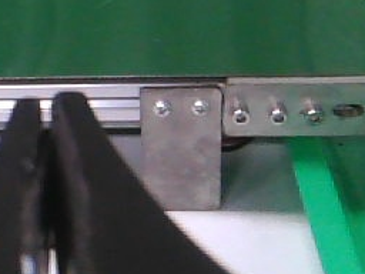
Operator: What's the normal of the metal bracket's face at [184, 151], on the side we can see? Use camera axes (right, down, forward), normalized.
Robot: [0.08, 0.67, -0.74]
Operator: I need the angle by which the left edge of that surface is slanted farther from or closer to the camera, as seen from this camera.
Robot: closer by 6 degrees
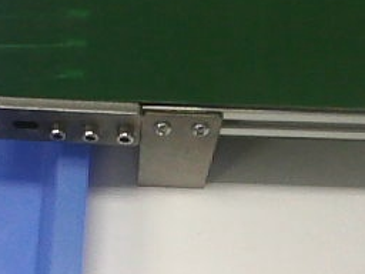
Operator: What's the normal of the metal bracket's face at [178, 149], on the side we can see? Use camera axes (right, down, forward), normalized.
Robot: [0.03, 0.86, -0.50]
